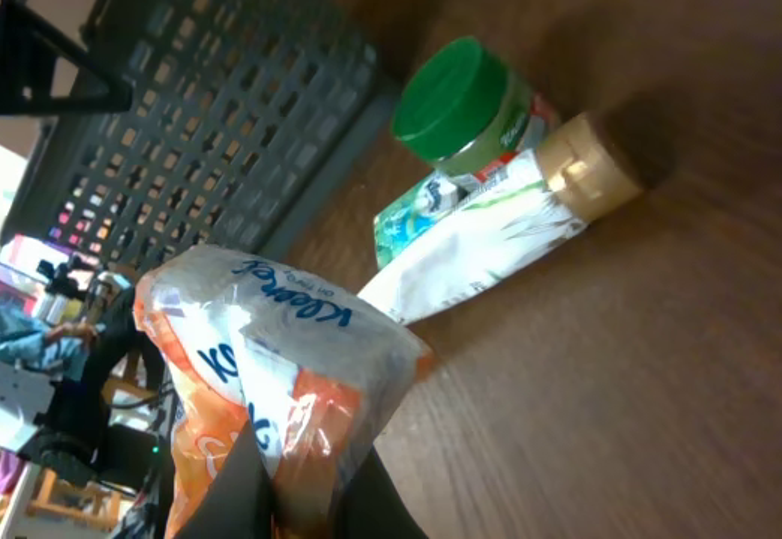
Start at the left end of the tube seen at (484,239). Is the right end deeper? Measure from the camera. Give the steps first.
Ends: right (614,147); left (374,317)
Axis, left to right (right, down, forward): [0.65, -0.51, -0.57]
Result: No
